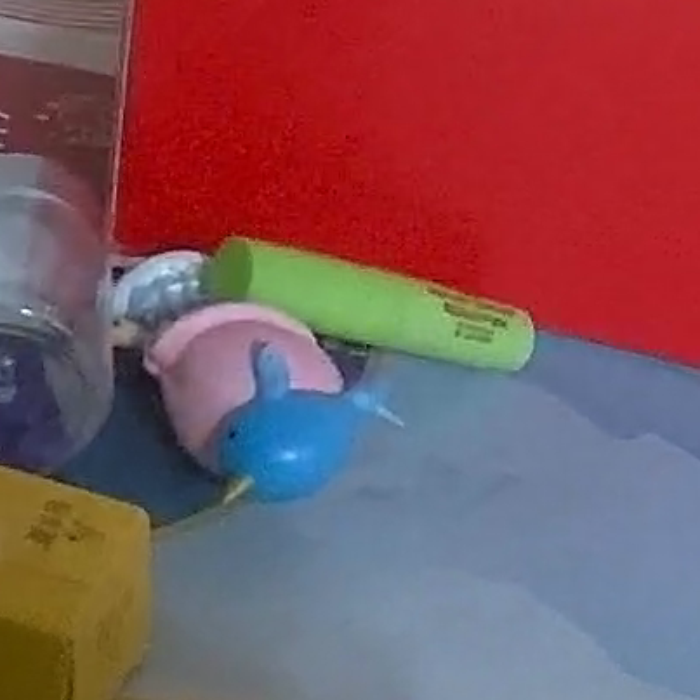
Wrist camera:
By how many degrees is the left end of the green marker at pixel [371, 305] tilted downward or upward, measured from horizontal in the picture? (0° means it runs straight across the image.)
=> 16 degrees upward
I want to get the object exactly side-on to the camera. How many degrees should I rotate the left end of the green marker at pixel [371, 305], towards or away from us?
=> turn it 39 degrees away from us
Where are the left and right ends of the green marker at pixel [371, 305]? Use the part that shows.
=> [209, 263] and [531, 354]
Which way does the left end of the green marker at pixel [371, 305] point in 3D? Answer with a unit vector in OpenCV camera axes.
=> (-0.77, -0.19, -0.61)
